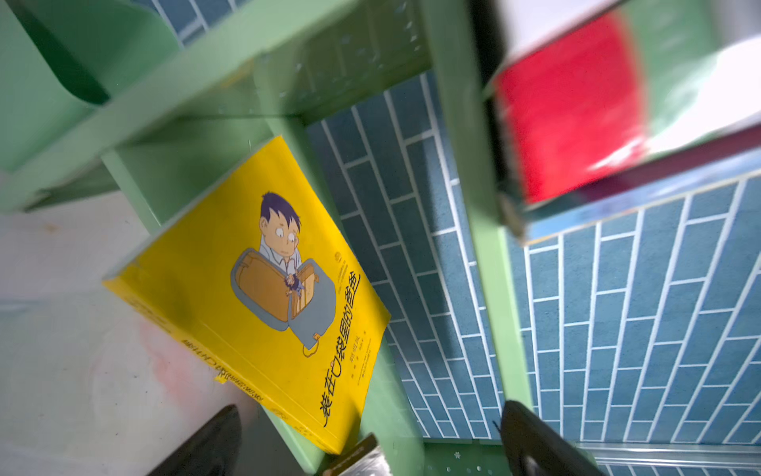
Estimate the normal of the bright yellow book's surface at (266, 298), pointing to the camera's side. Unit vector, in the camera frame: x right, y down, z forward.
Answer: x=0.91, y=-0.20, z=-0.36
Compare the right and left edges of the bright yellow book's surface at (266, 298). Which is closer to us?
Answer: left
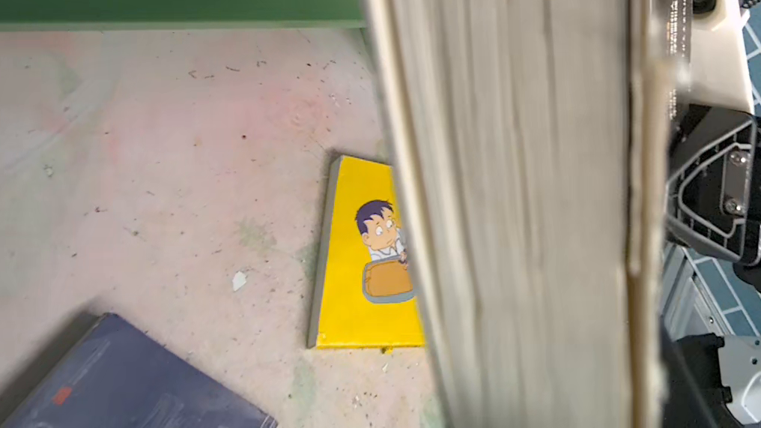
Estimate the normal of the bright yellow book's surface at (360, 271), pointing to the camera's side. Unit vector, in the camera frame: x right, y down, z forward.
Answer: x=0.55, y=-0.27, z=-0.79
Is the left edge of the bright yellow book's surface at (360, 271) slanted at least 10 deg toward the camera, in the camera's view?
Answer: yes
